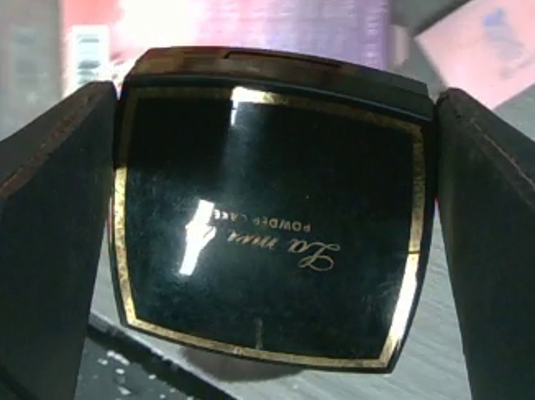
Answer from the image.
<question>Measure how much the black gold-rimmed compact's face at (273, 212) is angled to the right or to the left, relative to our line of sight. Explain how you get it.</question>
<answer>Normal (right, down, forward): (-0.10, 0.44, -0.89)
Result: 6° to the left</answer>
